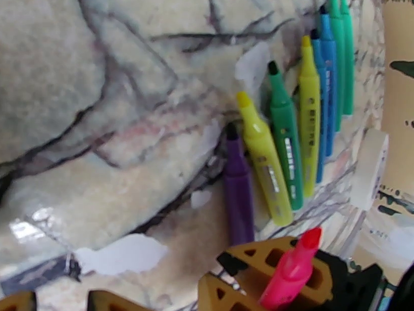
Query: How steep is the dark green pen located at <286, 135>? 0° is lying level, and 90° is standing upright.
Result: 3°
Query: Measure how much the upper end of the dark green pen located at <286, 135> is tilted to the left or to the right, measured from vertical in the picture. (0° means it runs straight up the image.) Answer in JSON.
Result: {"direction": "left", "degrees": 10}
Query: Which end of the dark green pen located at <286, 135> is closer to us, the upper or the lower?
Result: upper
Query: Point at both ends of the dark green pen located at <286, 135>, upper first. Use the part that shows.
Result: <269, 61> and <296, 210>
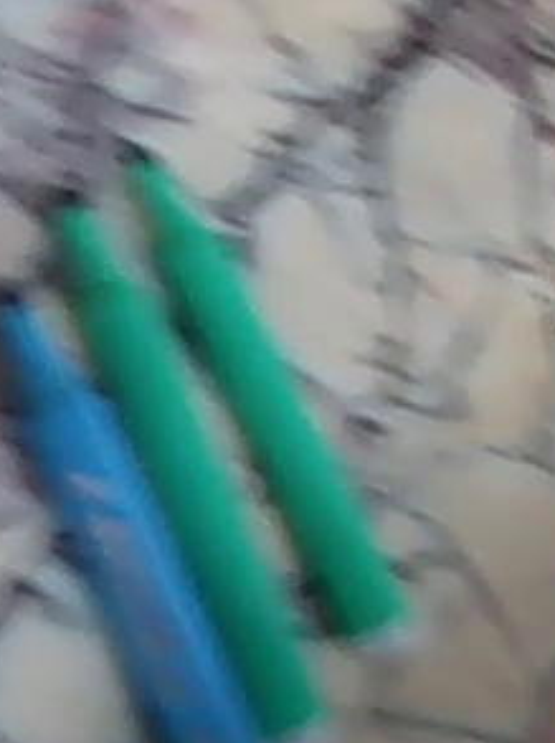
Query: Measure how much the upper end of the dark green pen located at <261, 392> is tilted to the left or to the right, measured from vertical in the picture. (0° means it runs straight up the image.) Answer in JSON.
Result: {"direction": "left", "degrees": 27}
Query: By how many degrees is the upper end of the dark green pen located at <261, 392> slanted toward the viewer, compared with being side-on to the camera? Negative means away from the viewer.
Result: 0
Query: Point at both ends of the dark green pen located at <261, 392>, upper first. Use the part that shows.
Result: <131, 146> and <386, 642>
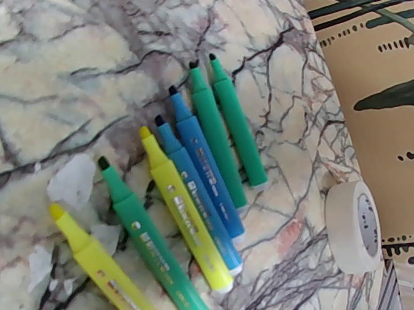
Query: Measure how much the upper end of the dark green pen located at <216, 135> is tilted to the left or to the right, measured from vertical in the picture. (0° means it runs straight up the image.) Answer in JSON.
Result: {"direction": "left", "degrees": 20}
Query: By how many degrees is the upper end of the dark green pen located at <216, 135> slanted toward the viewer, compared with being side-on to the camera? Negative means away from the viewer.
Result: -5
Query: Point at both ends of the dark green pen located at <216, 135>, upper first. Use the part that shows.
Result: <190, 62> and <242, 208>
